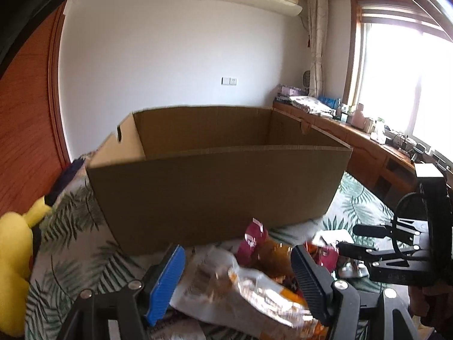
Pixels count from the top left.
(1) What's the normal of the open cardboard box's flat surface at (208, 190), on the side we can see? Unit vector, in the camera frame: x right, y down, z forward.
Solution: (0.29, 0.51, -0.81)
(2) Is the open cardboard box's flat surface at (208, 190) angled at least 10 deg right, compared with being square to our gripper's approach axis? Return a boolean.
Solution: True
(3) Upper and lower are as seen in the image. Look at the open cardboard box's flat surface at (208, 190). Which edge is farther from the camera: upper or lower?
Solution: Lower
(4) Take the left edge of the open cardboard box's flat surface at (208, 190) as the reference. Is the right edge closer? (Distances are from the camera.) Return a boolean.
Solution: False
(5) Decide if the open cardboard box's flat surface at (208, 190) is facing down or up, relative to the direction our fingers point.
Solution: Down
